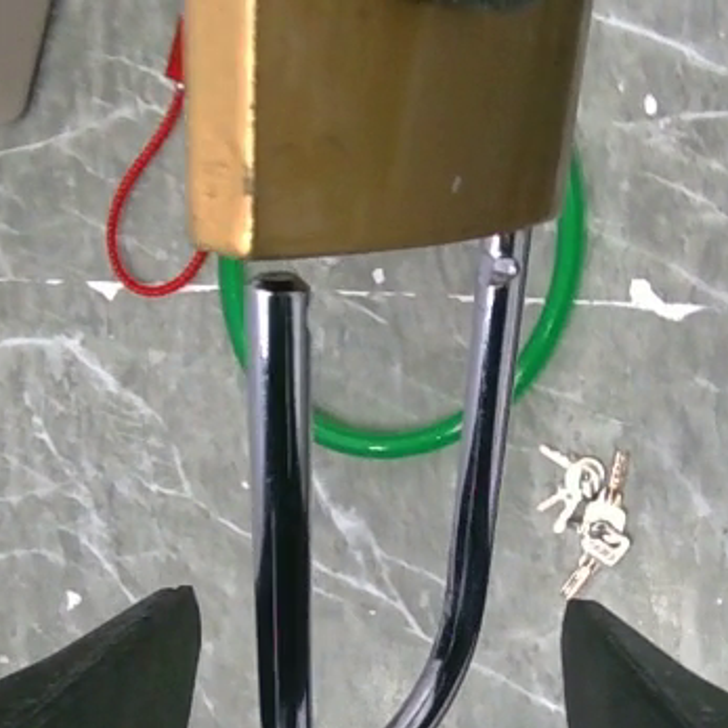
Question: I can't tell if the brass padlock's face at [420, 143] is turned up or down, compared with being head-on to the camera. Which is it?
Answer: Down.

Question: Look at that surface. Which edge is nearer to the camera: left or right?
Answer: Left.

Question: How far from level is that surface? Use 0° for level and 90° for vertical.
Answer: 70 degrees.

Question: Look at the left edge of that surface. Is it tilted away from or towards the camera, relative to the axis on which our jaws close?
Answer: Towards.

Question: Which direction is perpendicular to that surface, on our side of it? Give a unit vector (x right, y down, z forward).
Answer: (0.66, 0.27, -0.70)

